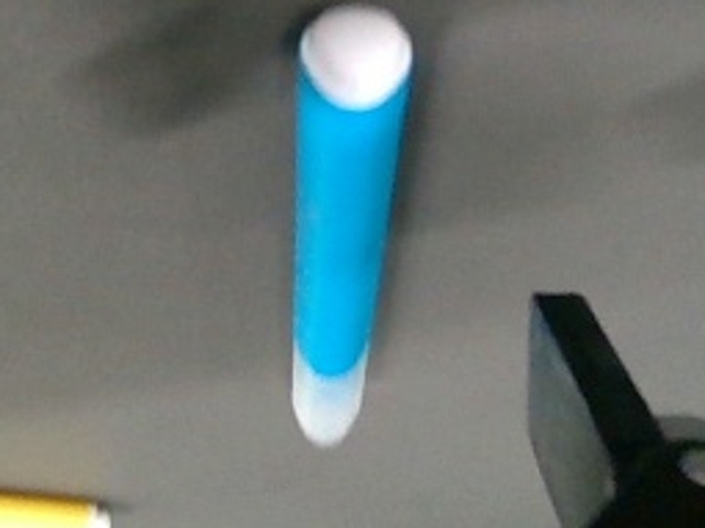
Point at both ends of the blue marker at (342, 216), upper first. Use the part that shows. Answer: (360, 6) and (323, 444)
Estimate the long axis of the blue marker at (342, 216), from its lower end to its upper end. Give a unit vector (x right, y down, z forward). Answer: [0.06, -0.47, -0.88]
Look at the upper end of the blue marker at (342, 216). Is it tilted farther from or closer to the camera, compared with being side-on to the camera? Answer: Closer to the camera
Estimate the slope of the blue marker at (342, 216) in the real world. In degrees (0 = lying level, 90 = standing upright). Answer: 0°
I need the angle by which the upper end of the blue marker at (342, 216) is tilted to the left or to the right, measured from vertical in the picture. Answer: To the right by 5°
